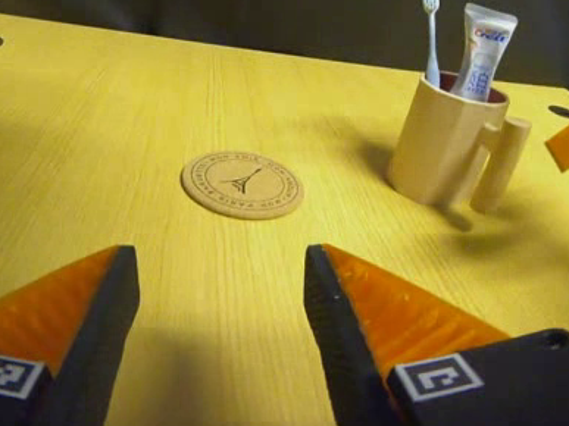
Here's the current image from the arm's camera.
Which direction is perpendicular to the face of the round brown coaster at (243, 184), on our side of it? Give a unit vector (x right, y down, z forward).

x=0.25, y=-0.75, z=-0.62

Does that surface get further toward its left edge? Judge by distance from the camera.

No.

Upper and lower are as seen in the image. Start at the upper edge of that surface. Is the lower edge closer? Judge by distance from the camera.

Yes.

